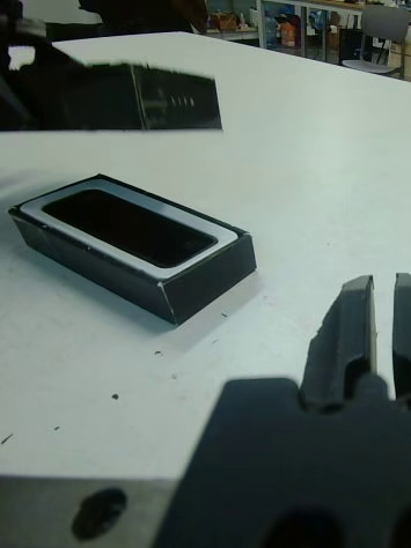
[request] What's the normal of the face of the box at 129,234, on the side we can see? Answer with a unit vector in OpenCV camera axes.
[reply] (-0.19, -0.78, -0.59)
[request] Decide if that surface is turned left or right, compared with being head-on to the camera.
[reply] Left.
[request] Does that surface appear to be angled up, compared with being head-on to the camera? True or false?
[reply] True.
